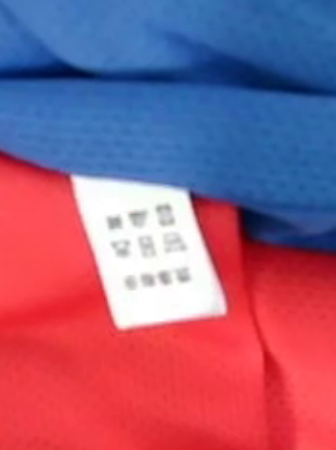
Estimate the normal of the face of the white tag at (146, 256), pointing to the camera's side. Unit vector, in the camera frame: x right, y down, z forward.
[-0.31, 0.18, -0.93]

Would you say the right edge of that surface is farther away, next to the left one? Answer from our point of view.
nope

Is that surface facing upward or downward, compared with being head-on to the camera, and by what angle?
downward by 13°

